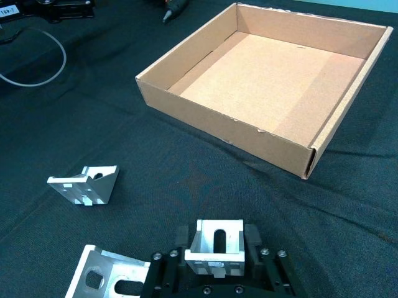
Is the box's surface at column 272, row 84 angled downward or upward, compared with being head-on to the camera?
up

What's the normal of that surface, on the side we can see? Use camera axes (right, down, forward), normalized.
x=-0.13, y=-0.62, z=-0.78

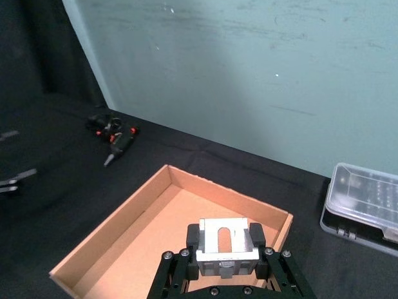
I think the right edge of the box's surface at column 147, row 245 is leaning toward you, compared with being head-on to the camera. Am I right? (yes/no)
yes

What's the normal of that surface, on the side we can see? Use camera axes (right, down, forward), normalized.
x=-0.07, y=-0.78, z=-0.62

